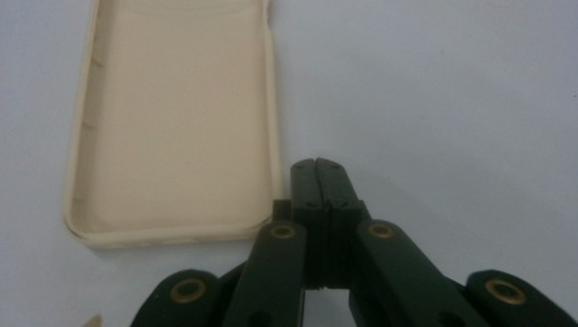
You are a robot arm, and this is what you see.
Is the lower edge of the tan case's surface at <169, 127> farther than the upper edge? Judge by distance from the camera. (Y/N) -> N
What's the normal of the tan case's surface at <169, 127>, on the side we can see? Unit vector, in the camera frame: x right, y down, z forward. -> [0.00, -0.32, -0.95]
